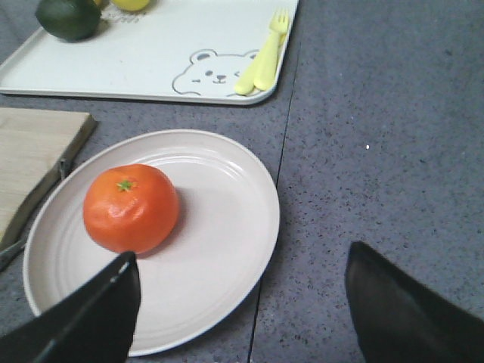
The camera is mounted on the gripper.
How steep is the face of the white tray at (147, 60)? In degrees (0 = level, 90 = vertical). 0 degrees.
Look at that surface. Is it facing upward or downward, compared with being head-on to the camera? Upward.
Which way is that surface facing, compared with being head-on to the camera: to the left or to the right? To the left.
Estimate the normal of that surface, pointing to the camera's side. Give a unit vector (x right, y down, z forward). (-0.12, -0.62, -0.77)
